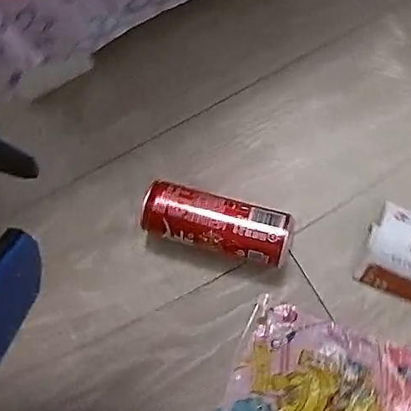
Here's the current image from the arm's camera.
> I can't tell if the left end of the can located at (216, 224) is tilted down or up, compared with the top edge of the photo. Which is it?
Up
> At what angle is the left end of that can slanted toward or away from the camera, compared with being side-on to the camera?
Away by 10 degrees
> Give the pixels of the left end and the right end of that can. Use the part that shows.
(143, 203) and (289, 244)
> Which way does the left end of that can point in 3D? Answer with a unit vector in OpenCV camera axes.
(-0.95, -0.26, 0.19)
